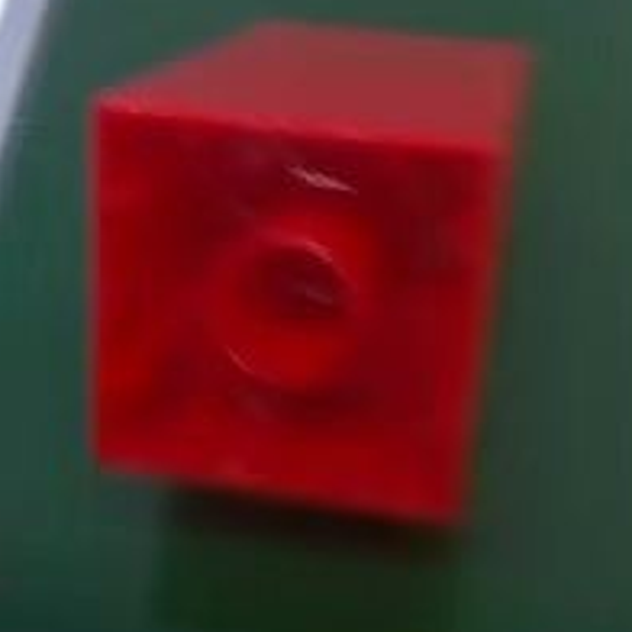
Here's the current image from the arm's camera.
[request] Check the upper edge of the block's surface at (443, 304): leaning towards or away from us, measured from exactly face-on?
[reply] towards
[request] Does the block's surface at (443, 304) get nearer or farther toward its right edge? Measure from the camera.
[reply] nearer
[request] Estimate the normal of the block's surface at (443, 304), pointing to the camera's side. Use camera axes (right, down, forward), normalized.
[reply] [-0.33, 0.33, -0.89]
